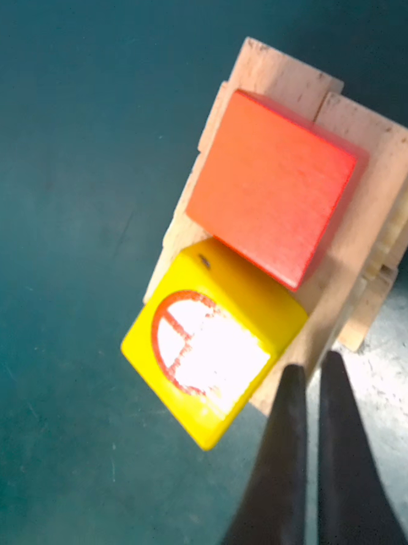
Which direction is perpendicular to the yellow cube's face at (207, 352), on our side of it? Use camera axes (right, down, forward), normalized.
x=-0.51, y=0.24, z=-0.82
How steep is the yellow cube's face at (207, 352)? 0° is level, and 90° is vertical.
2°
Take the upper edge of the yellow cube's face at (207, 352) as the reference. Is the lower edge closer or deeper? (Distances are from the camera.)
deeper
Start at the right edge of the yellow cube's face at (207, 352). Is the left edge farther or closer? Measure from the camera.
farther
